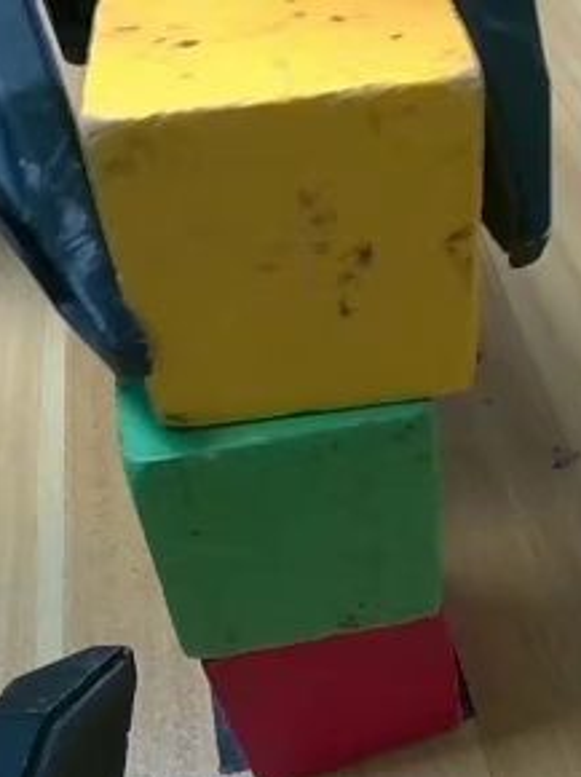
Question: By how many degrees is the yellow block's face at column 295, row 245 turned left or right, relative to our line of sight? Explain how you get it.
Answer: Normal (right, down, forward): x=0.08, y=0.60, z=-0.80
Result: 5° right

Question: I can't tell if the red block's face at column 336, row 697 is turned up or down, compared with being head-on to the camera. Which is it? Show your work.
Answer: Normal (right, down, forward): x=0.23, y=0.55, z=-0.80
Result: down

